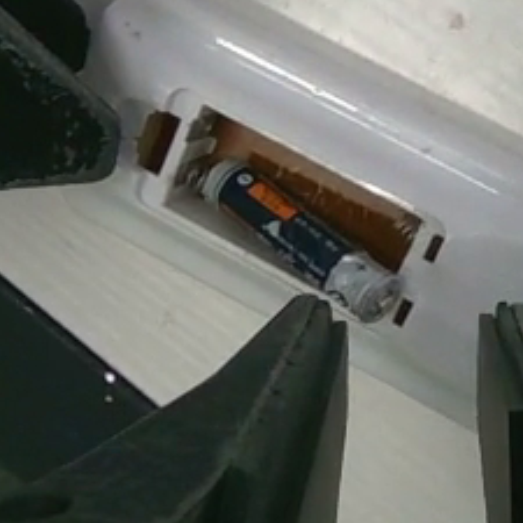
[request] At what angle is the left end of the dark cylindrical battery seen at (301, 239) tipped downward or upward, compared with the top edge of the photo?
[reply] 39° upward.
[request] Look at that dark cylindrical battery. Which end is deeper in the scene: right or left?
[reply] The left end.
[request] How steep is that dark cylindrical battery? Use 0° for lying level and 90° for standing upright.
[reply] 10°.
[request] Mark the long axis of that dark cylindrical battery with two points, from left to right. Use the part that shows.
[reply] (211, 166) and (390, 312)
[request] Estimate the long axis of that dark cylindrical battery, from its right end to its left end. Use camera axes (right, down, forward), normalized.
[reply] x=-0.72, y=-0.61, z=0.34
